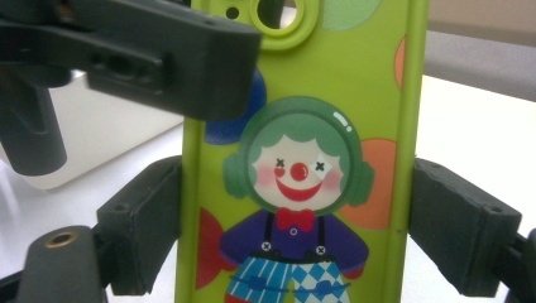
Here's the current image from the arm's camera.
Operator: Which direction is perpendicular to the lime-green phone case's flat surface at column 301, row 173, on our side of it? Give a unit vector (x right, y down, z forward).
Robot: (-0.03, 0.07, -1.00)
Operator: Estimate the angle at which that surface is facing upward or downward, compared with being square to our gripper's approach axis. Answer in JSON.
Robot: {"direction": "up", "degrees": 14}
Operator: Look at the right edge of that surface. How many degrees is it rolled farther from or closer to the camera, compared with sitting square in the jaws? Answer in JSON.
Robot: {"direction": "closer", "degrees": 2}
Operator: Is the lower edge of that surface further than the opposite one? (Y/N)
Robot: Y
